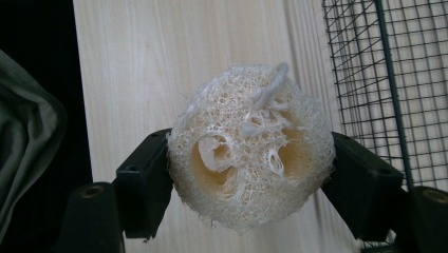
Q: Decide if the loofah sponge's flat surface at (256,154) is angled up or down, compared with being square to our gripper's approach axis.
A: Up
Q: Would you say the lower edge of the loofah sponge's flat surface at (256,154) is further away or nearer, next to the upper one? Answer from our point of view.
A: Further away
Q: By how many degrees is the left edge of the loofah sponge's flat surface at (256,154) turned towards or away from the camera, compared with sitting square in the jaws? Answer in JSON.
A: {"direction": "towards", "degrees": 2}
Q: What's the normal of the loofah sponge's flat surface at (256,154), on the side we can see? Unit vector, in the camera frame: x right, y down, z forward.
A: x=0.03, y=0.17, z=-0.98
